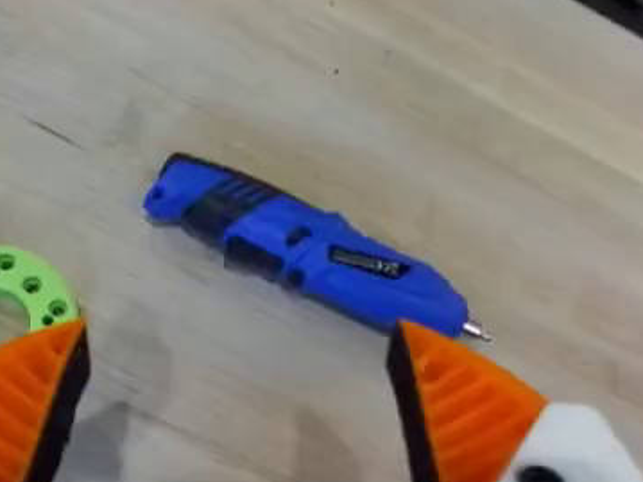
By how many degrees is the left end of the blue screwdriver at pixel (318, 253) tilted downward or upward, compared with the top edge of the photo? 26° up.
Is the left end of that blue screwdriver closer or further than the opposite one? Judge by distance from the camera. Closer.
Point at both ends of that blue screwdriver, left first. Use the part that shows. (155, 175) and (491, 336)
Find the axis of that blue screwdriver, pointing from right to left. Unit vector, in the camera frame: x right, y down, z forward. (-0.89, -0.44, -0.13)
